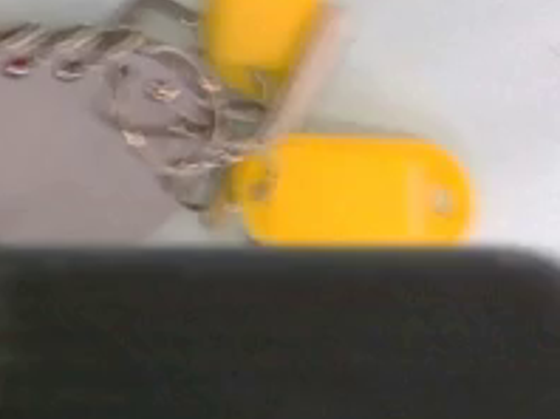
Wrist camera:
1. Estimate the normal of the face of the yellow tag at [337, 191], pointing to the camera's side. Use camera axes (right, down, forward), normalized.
x=0.35, y=0.02, z=-0.94
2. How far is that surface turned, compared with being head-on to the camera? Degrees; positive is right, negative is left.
23
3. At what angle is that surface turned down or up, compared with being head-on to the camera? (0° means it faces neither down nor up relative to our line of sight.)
0°
